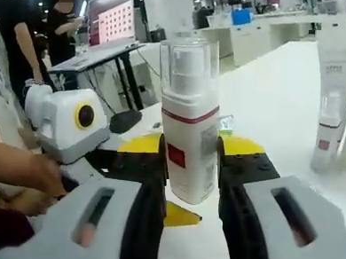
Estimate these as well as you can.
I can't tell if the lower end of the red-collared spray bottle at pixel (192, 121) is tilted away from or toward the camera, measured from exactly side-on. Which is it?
Away
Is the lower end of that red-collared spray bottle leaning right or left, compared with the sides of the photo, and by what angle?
Right by 1 degree
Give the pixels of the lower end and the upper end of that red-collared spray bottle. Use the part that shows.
(193, 203) and (191, 38)
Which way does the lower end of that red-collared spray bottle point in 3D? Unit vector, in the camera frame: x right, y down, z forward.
[0.04, 0.88, 0.47]
